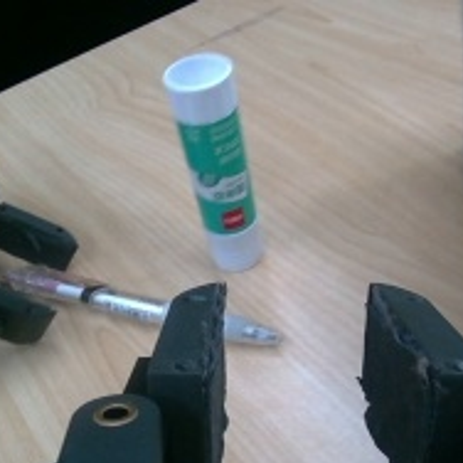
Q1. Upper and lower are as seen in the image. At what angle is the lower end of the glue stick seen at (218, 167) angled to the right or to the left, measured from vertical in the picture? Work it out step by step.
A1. Ends: lower (241, 271); upper (192, 55)
Result: 13° to the right

